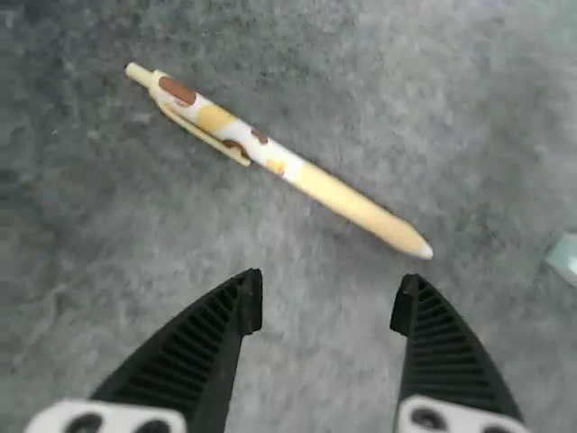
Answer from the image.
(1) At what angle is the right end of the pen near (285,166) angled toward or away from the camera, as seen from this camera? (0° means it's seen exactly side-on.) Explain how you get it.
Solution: Ends: right (434,253); left (123,70)
Axis, left to right (right, down, forward): x=0.86, y=0.49, z=0.12
Result: away by 3°
